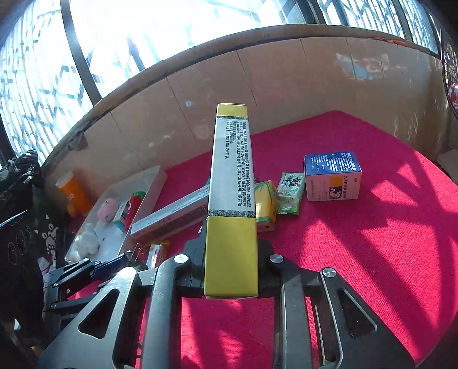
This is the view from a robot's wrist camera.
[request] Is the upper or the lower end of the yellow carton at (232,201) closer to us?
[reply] lower
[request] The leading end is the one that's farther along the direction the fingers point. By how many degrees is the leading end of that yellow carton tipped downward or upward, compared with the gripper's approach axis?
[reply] up by 44°
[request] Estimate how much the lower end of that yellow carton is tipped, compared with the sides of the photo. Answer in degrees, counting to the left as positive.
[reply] 0
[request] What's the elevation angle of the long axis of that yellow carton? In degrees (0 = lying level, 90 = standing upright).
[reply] 20°
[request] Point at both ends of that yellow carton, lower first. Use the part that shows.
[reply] (231,298) and (232,103)
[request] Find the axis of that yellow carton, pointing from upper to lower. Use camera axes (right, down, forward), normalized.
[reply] x=-0.02, y=0.86, z=-0.51
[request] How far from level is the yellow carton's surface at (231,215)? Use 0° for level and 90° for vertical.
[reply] 31°
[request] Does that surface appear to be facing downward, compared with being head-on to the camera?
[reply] nope
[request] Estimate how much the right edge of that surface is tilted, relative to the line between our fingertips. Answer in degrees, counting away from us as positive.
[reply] 1
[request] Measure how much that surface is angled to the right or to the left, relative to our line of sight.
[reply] right by 2°
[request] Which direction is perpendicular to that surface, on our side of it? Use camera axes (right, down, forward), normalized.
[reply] x=0.02, y=-0.52, z=-0.86
